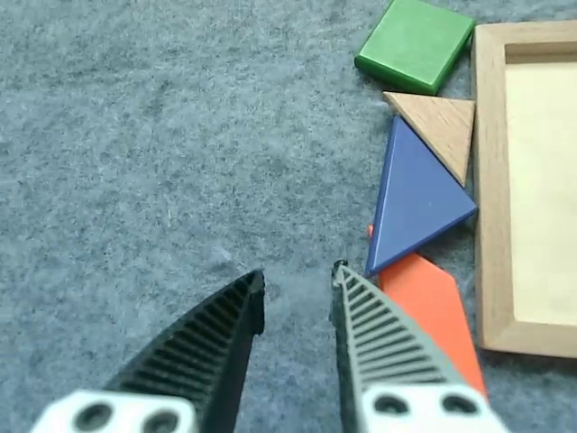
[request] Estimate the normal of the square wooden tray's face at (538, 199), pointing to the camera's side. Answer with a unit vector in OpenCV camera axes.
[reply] [-0.19, -0.24, -0.95]
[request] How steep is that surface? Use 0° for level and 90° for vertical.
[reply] 1 degree
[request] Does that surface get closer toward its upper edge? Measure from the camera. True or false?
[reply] false
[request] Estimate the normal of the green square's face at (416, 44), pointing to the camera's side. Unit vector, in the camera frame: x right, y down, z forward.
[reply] [-0.19, -0.25, -0.95]
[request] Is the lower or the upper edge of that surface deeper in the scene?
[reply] the upper edge
